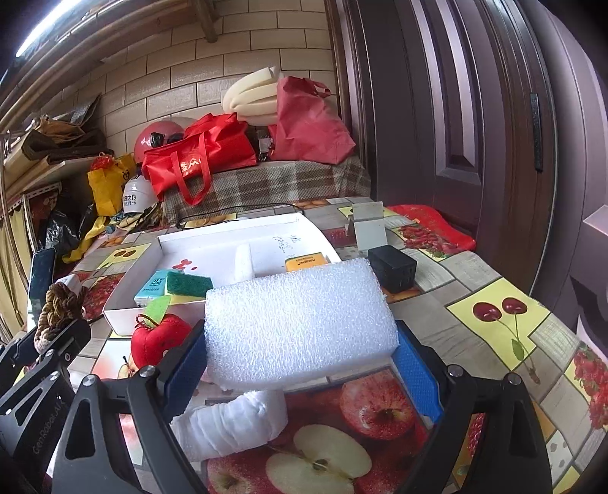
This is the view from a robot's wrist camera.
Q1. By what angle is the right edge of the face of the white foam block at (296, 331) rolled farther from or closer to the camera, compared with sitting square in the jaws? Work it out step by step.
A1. Normal (right, down, forward): (0.01, -0.60, -0.80)
Line between the fingertips: (1.00, 0.00, 0.01)
Result: 0°

